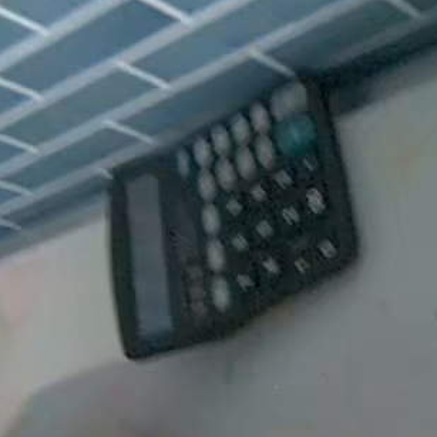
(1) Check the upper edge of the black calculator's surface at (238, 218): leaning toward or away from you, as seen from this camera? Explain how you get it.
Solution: Normal (right, down, forward): x=-0.62, y=-0.26, z=-0.74
Result: Away
